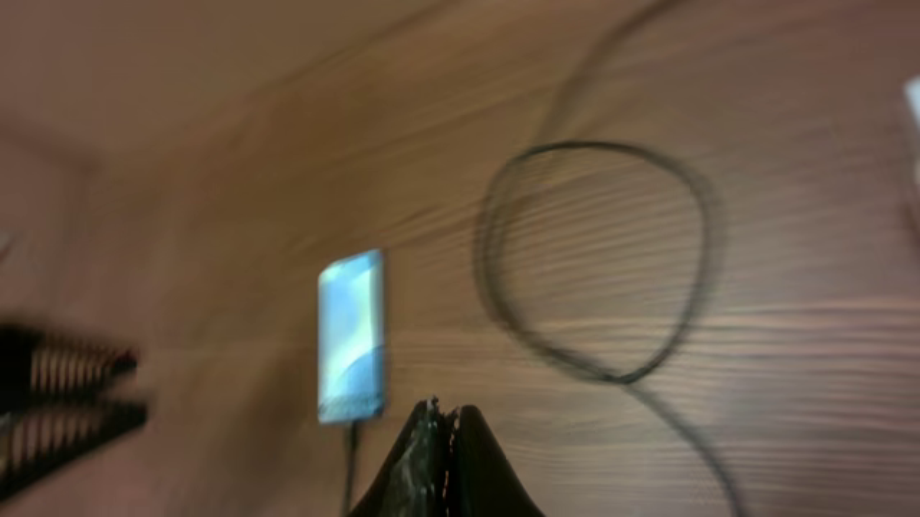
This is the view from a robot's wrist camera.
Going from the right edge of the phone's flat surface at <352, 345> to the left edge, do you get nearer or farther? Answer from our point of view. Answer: Farther.
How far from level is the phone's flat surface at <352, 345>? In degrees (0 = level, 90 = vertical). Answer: 1 degree.
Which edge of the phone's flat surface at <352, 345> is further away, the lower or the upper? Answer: Upper.
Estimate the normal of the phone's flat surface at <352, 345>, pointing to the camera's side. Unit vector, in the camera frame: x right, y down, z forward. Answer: x=-0.51, y=-0.26, z=-0.82
